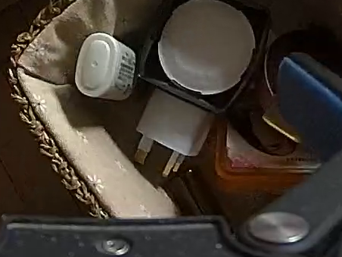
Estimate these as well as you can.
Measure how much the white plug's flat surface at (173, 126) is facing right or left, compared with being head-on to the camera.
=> 7 degrees left
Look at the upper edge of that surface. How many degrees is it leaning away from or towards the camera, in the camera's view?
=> 3 degrees towards the camera
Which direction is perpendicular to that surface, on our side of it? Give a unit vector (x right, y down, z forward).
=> (-0.13, 0.05, -0.99)
